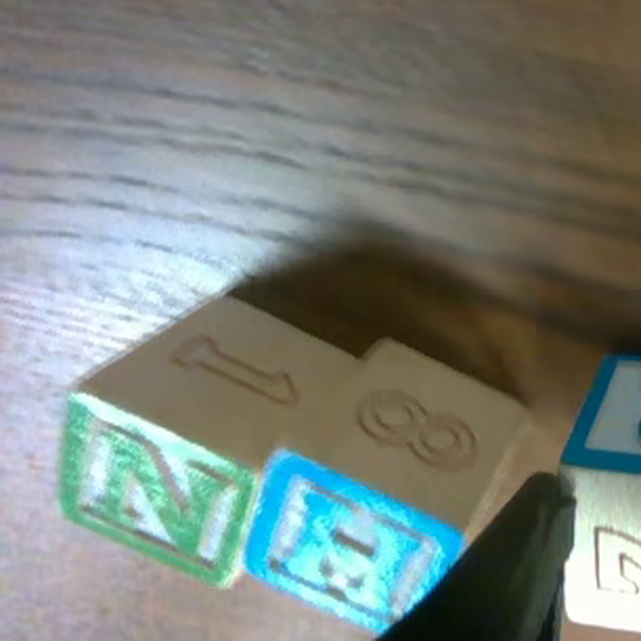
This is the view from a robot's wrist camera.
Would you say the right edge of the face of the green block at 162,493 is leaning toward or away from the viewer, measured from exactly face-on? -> toward
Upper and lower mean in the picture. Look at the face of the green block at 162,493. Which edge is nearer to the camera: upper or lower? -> upper
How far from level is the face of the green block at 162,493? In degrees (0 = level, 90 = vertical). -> 2 degrees
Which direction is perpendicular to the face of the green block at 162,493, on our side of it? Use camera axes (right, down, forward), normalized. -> [-0.55, 0.44, -0.71]
